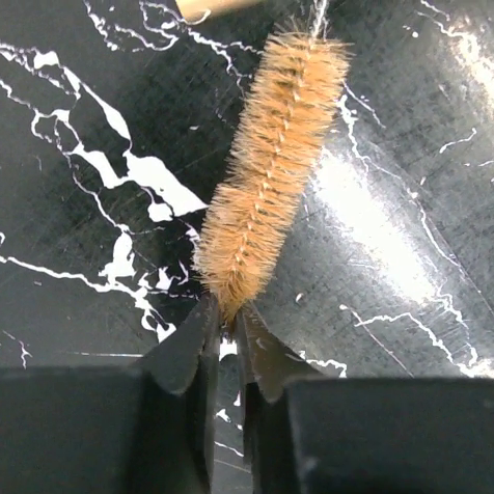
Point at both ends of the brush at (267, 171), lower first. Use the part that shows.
(213, 316) and (329, 1)
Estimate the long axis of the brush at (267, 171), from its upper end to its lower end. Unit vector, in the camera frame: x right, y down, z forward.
(-0.34, 0.92, 0.19)
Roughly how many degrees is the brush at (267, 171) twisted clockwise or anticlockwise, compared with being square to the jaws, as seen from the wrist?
Clockwise by 23 degrees.
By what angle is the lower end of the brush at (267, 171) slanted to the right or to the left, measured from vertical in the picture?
Left by 20 degrees.
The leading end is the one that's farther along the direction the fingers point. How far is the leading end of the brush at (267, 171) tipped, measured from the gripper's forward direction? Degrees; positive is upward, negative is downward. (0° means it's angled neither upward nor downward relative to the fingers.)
53
